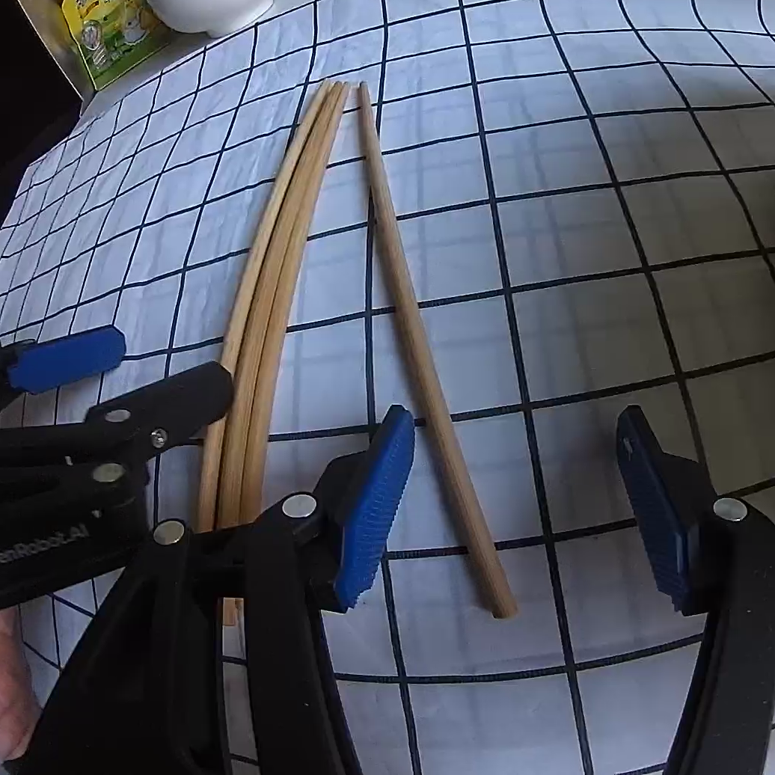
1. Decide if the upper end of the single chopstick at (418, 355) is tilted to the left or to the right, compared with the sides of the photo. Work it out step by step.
Ends: upper (357, 85); lower (505, 619)
Result: to the left
